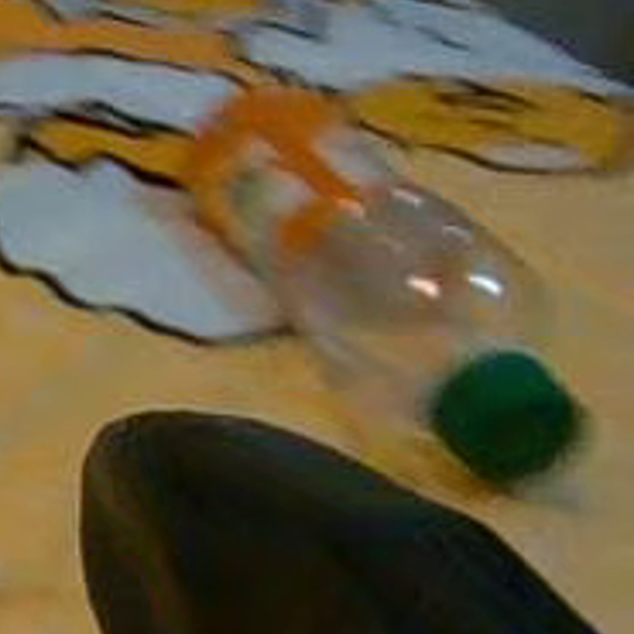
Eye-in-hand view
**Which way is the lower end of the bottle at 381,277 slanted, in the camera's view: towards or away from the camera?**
towards

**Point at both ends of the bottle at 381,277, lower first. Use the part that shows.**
556,464 and 222,109

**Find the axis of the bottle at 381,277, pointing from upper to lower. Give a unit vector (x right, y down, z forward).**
(0.43, 0.58, -0.69)

